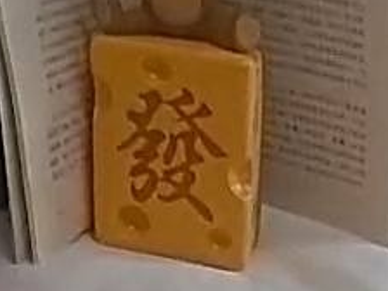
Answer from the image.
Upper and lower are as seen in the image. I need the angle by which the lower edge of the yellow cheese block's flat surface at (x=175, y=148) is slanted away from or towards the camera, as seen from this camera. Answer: away by 12°
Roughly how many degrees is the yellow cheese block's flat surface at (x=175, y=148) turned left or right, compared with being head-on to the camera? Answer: left by 12°
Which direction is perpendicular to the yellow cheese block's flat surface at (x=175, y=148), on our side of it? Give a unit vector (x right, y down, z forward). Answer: x=-0.20, y=0.20, z=-0.96
